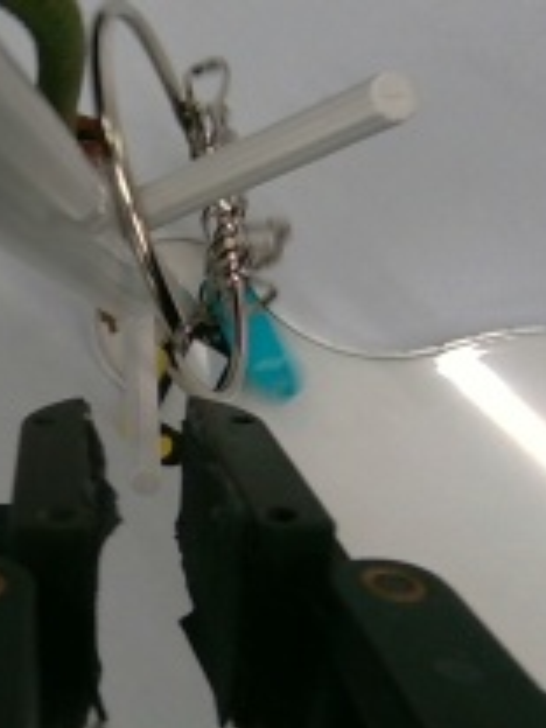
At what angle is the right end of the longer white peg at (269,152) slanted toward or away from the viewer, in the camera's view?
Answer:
toward by 31°
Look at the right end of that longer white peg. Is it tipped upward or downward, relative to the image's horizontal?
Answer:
up
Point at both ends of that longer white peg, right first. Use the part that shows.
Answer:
(412,86) and (141,211)
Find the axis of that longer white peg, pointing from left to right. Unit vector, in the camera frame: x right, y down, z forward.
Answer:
[0.81, -0.17, -0.55]
